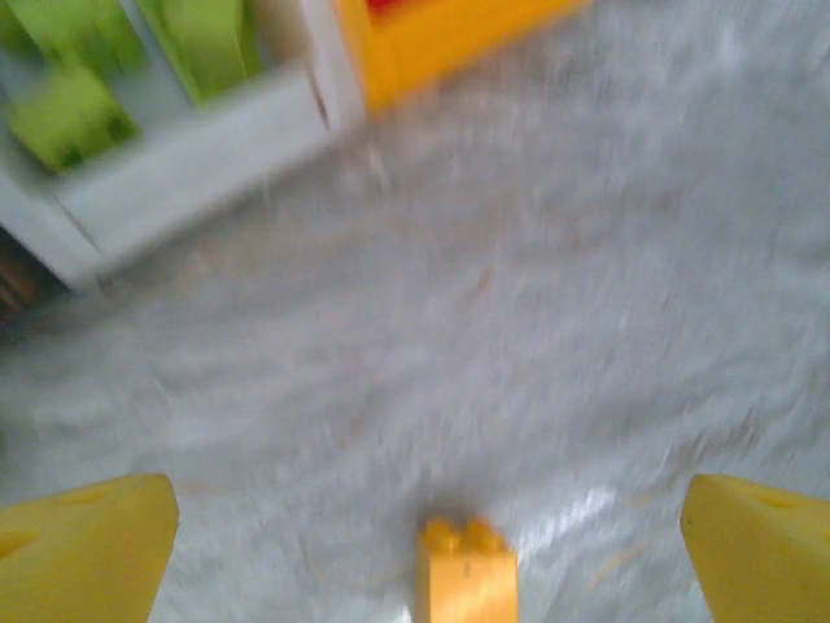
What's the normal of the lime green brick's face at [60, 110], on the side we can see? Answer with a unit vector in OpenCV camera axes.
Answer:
x=0.15, y=-0.15, z=-0.98
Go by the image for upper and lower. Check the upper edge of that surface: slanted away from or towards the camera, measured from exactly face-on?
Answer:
Away
